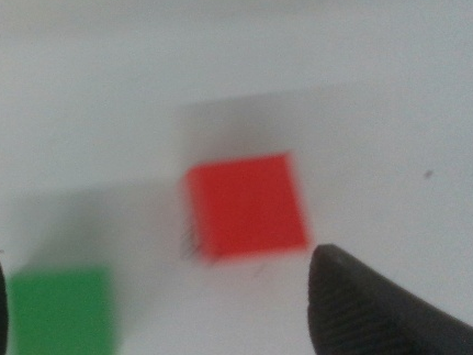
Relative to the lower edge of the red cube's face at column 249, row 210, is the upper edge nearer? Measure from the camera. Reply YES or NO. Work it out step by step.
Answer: Normal (right, down, forward): [0.13, -0.22, -0.97]
Result: NO
